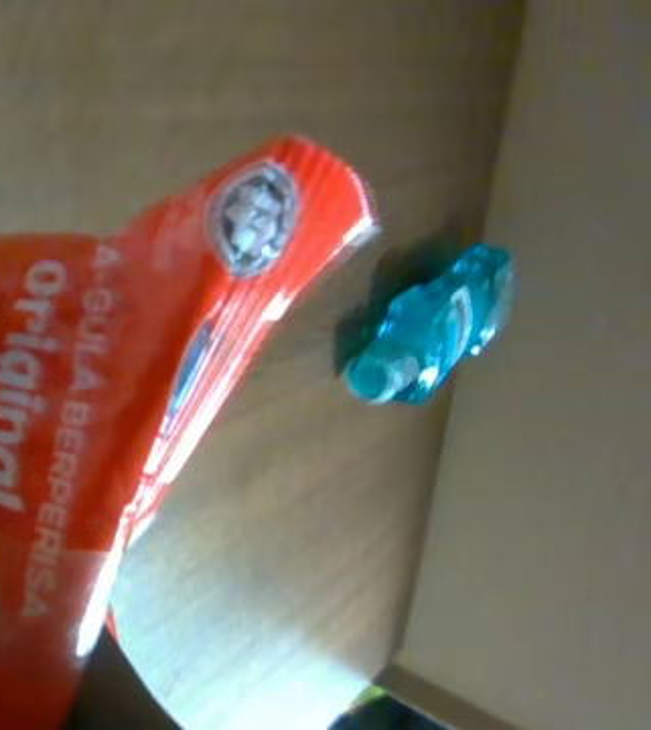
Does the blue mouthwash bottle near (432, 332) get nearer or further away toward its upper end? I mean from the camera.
further away
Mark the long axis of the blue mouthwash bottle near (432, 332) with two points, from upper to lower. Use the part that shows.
(508, 255) and (363, 401)
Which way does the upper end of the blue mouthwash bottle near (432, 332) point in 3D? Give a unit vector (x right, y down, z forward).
(0.51, -0.53, 0.68)
